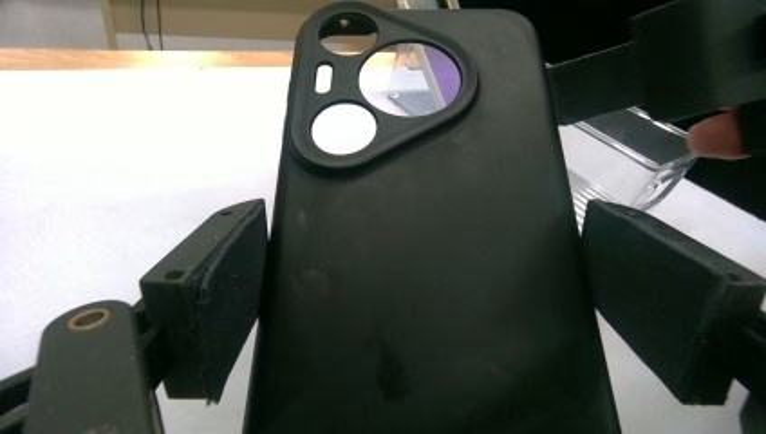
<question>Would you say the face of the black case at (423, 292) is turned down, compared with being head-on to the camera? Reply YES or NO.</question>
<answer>NO</answer>
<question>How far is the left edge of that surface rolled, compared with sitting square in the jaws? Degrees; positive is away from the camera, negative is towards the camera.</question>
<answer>0</answer>
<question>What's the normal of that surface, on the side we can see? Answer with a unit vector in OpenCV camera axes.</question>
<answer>(0.00, -0.35, -0.94)</answer>
